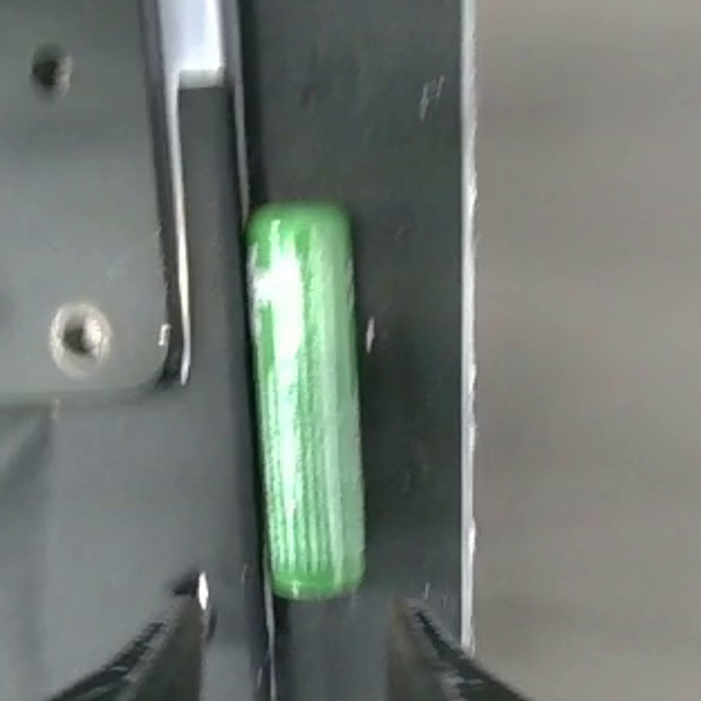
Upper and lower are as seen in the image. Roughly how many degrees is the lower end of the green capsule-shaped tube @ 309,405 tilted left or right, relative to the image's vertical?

3° right.

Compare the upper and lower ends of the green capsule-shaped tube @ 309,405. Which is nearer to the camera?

Upper.

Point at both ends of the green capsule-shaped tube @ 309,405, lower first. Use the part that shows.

320,598 and 297,203

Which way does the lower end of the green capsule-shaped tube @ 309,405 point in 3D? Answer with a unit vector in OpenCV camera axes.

x=0.05, y=0.99, z=0.09

